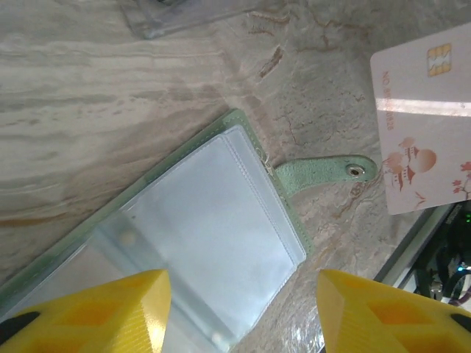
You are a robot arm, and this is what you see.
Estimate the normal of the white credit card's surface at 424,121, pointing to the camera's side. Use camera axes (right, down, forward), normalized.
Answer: [-0.22, 0.45, -0.87]
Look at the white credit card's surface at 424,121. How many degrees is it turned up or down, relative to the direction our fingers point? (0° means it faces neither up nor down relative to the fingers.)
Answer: 2° down
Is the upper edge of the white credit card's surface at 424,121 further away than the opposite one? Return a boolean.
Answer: False
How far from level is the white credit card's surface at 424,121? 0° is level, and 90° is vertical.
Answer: 54°
